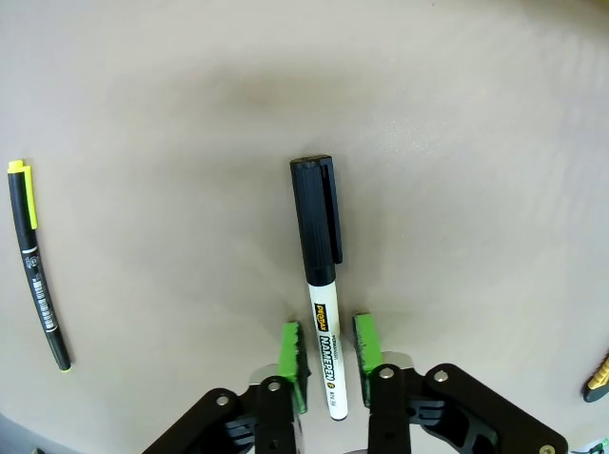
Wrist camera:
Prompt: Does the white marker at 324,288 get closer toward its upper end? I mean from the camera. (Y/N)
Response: Y

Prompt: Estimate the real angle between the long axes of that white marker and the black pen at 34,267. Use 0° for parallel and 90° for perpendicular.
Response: 11°.

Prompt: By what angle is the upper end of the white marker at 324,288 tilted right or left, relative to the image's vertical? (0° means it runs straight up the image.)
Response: 6° left.

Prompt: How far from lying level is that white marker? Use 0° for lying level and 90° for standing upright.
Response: 0°.

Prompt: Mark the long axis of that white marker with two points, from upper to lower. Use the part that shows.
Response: 310,156 and 337,420

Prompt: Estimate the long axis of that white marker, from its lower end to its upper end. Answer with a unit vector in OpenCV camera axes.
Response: (-0.11, -0.94, -0.32)

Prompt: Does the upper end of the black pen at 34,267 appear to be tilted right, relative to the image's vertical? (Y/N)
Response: N

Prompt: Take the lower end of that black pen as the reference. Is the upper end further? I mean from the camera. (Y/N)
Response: N

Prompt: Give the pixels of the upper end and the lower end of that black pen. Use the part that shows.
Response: 18,160 and 66,371

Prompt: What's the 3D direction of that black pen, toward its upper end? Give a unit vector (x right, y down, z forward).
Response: (0.08, -0.94, -0.33)

